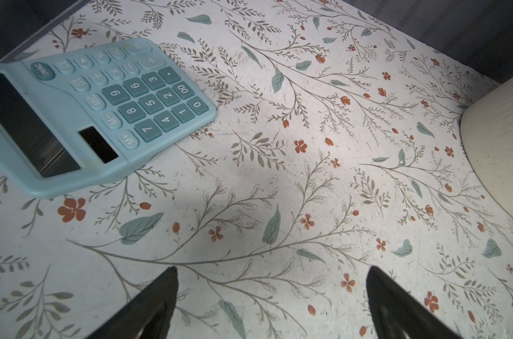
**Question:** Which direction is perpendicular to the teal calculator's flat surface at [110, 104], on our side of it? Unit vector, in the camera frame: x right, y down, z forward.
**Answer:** (0.26, -0.44, -0.86)

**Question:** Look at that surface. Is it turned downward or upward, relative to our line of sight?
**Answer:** Upward

